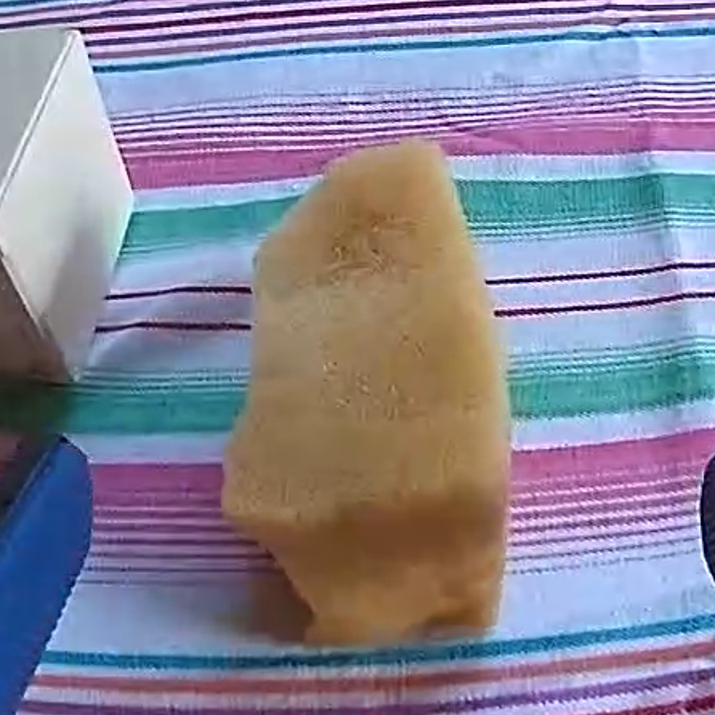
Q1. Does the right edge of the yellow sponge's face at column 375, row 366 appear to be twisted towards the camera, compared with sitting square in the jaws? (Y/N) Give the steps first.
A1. Normal (right, down, forward): x=-0.18, y=-0.53, z=-0.83
Line between the fingertips: x=1.00, y=0.01, z=-0.03
Result: Y

